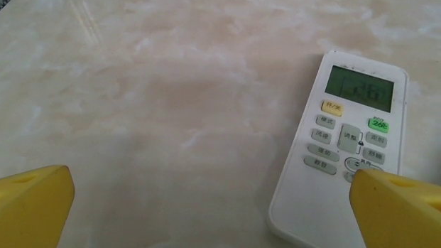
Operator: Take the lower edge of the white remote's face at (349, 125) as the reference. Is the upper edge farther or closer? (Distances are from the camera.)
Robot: Farther
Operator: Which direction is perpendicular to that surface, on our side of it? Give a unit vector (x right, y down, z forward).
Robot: (-0.02, -0.54, -0.84)
